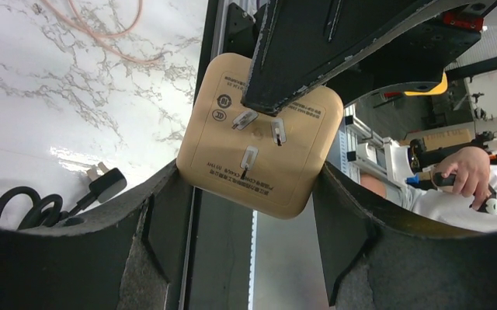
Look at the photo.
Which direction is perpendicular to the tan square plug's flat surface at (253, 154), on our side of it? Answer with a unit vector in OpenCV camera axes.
x=-0.08, y=0.17, z=-0.98
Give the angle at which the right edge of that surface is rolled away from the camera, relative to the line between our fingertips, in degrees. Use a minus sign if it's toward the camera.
-3
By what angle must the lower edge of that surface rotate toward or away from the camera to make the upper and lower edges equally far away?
turn it 10 degrees toward the camera
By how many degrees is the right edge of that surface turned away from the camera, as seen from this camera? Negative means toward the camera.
-4
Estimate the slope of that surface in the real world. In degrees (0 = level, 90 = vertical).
56 degrees
